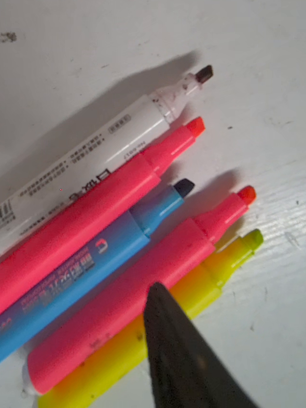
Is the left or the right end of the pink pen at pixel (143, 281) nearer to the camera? right
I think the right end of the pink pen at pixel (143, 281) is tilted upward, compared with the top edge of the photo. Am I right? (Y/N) Y
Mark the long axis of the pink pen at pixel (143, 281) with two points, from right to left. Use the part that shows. (254, 189) and (23, 380)
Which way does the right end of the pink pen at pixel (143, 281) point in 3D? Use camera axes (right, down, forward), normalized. x=0.77, y=-0.63, z=-0.09
